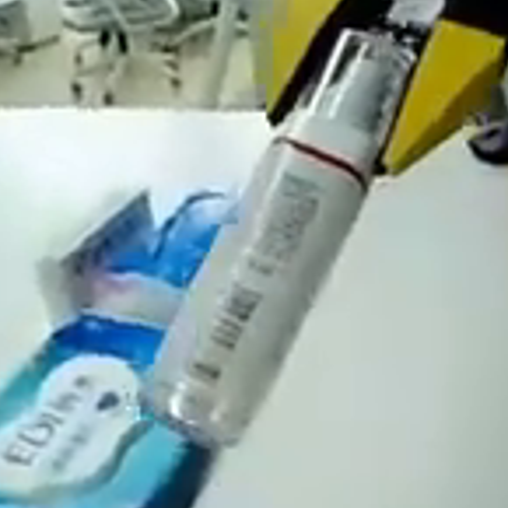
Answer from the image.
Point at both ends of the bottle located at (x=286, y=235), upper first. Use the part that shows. (x=391, y=39) and (x=184, y=432)
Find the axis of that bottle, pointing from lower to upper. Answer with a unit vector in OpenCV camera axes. x=0.46, y=-0.87, z=0.17
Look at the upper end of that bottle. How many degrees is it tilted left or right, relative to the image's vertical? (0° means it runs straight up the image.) 28° right
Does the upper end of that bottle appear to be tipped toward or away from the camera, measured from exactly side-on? Away from the camera
